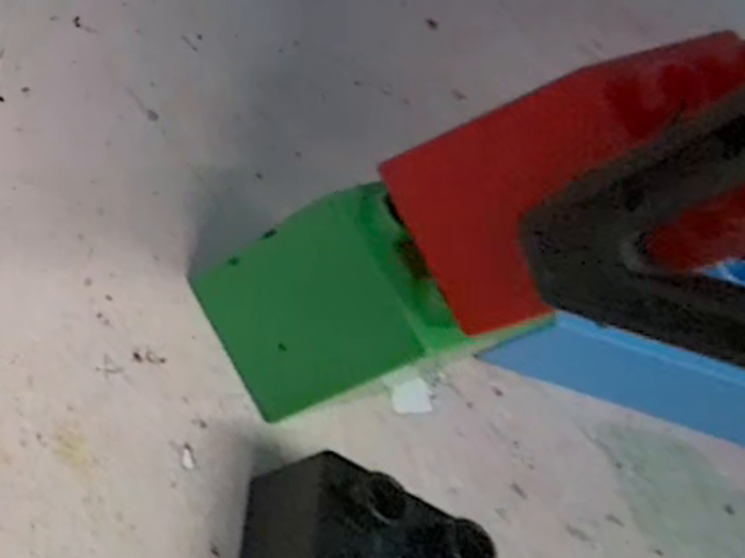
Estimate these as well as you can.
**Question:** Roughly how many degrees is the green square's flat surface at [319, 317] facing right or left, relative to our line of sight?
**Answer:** left by 40 degrees

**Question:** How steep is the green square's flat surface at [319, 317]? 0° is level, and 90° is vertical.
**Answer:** 88 degrees

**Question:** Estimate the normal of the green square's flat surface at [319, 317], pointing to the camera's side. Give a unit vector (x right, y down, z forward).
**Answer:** x=-0.58, y=0.29, z=-0.76

